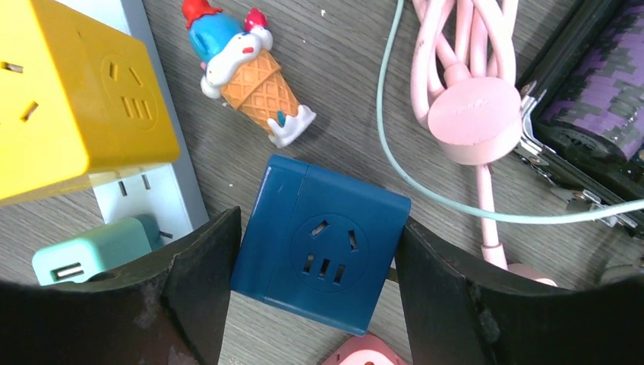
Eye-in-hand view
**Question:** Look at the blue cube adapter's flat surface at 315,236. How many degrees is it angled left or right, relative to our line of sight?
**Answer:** 3° left

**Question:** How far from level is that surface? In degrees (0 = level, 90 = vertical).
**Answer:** 6°

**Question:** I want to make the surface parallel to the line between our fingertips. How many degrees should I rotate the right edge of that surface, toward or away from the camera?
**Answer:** Turn it 1° away from the camera

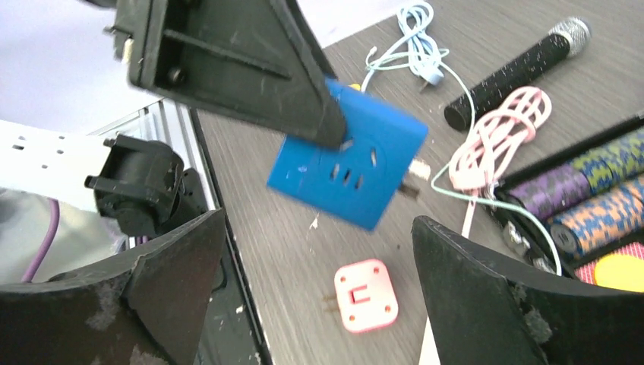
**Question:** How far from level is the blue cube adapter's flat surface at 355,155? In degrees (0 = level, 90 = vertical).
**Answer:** 52°

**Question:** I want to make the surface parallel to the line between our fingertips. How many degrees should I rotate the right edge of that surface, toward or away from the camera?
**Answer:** Turn it 4° away from the camera

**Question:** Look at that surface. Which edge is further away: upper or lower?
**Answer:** The lower edge

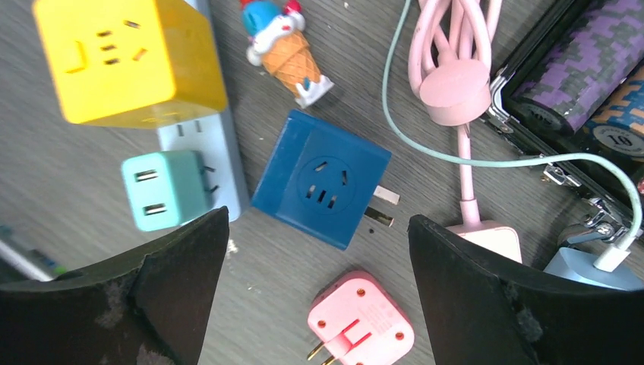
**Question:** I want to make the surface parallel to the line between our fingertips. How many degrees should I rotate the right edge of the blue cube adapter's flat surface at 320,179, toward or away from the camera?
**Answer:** Turn it 6° away from the camera

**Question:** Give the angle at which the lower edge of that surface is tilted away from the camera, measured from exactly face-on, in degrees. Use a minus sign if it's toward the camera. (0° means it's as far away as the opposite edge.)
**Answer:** 5

